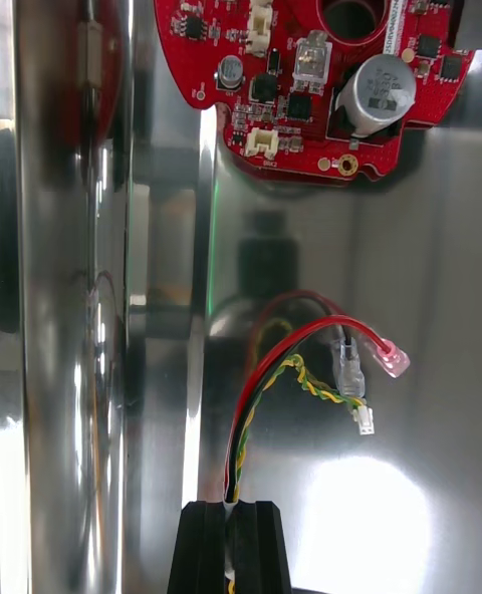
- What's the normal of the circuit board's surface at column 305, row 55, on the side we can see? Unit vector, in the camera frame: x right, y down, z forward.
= [0.11, 0.13, -0.99]
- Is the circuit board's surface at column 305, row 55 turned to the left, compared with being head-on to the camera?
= no
